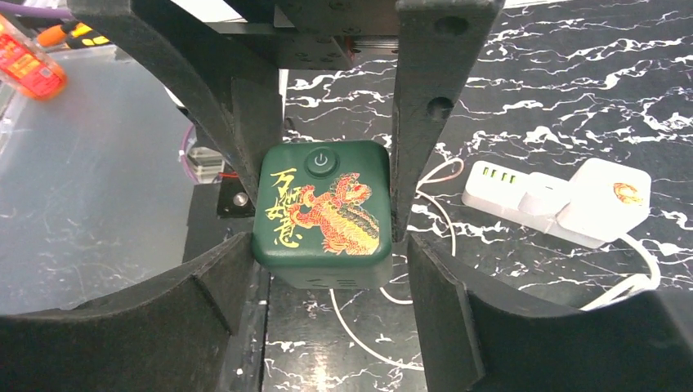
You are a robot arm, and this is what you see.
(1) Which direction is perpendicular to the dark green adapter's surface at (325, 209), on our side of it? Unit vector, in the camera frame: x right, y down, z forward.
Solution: (-0.12, -0.40, -0.91)
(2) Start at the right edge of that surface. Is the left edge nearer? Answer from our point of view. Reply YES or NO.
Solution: NO
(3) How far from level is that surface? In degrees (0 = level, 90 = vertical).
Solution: 4°
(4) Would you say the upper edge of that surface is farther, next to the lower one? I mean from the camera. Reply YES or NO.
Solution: YES
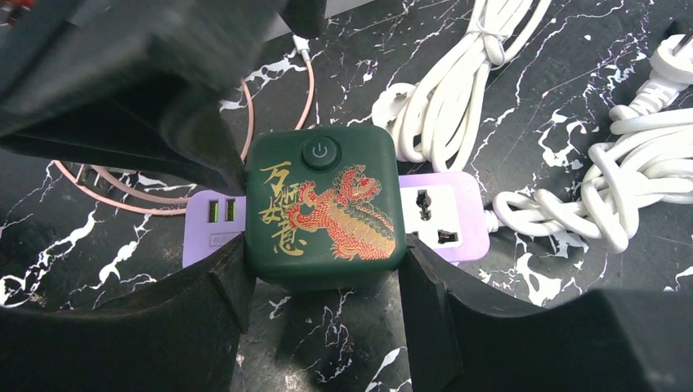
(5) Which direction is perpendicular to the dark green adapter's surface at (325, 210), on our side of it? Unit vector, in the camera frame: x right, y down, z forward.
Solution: (-0.01, -0.34, -0.94)
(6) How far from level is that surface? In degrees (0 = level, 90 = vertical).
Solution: 2°
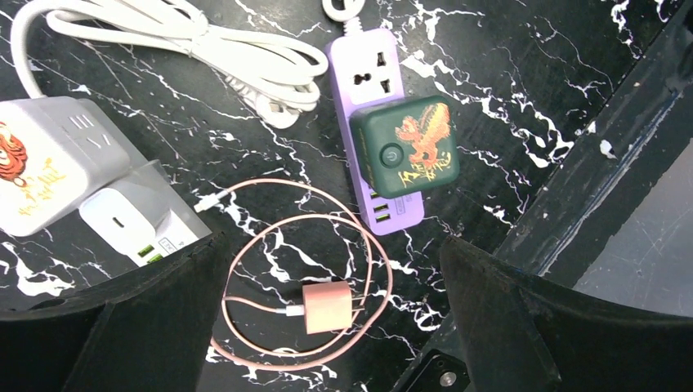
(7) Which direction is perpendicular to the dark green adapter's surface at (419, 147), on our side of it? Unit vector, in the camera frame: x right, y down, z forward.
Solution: (0.15, 0.25, -0.96)
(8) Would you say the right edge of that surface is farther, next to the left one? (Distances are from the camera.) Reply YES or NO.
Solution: YES
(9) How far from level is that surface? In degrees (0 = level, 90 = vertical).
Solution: 5°
